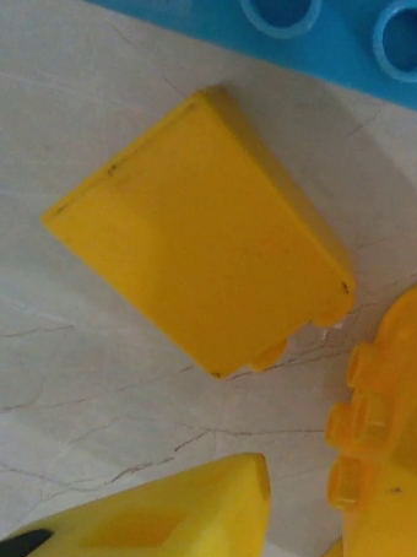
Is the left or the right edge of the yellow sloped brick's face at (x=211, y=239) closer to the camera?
Right
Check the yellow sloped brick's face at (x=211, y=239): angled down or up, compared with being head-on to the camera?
Down
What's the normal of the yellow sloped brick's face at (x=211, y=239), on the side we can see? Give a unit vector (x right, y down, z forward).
x=-0.19, y=0.42, z=-0.89
